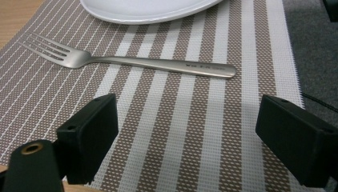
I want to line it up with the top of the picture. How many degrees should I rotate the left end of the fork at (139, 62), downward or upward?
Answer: Turn it 6° down.
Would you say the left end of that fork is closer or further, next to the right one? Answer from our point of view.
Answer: Further.
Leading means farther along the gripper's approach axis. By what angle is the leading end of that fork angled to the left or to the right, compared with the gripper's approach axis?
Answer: 72° left.
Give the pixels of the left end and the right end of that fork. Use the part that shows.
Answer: (19, 51) and (236, 72)
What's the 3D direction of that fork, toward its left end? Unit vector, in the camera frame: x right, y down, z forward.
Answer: [-0.95, -0.14, 0.28]
